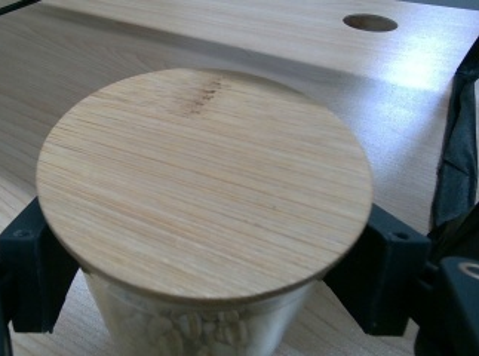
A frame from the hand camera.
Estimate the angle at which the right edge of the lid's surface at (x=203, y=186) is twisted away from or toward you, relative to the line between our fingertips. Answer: 3° toward
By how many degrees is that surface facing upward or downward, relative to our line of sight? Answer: 40° up
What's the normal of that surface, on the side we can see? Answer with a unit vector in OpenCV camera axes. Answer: [0.12, -0.66, -0.74]
